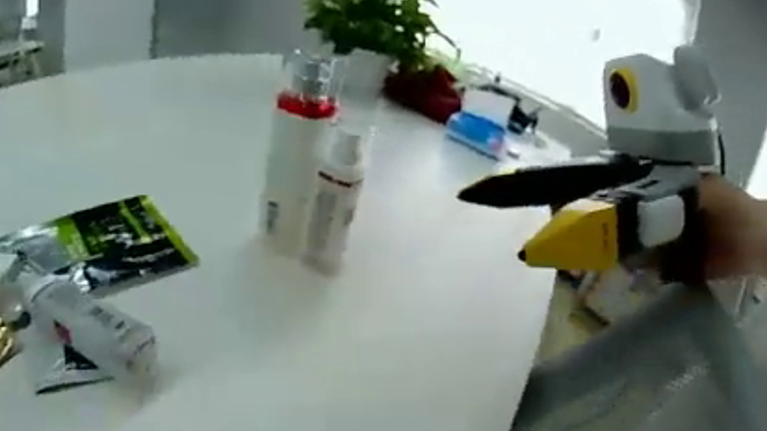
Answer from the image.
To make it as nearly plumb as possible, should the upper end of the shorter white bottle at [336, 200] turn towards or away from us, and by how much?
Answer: turn it towards us by 1 degree
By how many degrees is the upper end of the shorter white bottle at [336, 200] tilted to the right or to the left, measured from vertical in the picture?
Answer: right by 13 degrees
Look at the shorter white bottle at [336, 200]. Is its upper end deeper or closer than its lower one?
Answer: closer
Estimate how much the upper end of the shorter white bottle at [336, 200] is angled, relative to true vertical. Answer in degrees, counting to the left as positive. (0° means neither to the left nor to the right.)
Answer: 2
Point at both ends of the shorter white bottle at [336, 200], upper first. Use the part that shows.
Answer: [351, 130] and [319, 270]
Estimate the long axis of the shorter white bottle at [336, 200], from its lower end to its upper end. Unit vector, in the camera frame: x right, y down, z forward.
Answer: [0.27, -0.86, -0.43]
